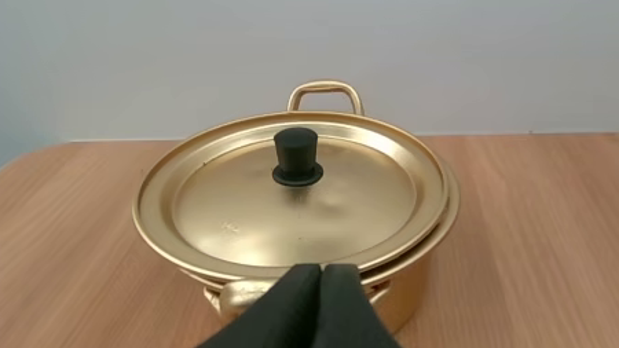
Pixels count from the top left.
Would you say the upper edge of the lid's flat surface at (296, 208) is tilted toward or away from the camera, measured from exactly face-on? away
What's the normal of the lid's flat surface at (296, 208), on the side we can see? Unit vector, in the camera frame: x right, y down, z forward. x=-0.06, y=-0.86, z=-0.51
